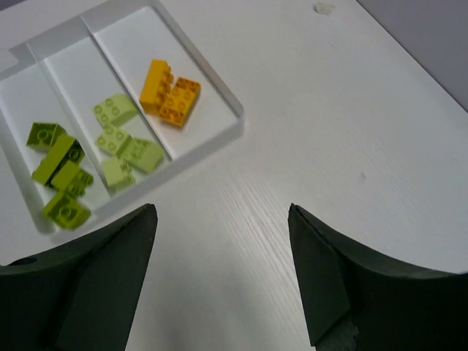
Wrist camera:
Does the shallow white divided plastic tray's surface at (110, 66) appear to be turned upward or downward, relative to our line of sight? upward
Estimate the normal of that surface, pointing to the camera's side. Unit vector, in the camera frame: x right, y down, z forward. x=-0.03, y=-0.32, z=-0.95
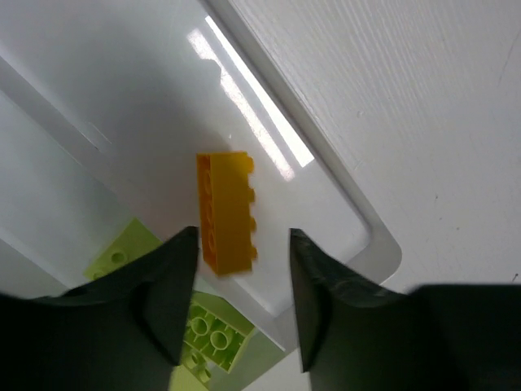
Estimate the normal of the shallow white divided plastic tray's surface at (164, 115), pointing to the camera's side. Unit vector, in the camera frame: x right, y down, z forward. x=0.20, y=0.31, z=-0.93
